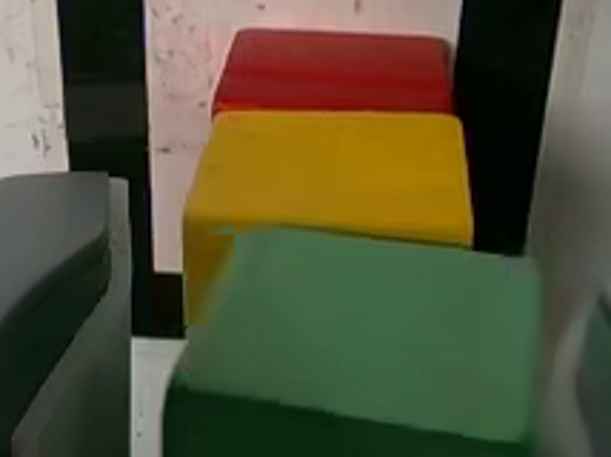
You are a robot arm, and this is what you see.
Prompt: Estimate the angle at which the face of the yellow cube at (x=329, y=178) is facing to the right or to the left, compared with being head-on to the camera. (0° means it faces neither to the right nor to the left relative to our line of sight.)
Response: right by 4°

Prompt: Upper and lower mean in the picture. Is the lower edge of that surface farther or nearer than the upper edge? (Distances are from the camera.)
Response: nearer

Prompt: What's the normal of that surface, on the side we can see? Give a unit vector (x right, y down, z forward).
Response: [0.03, -0.86, -0.51]

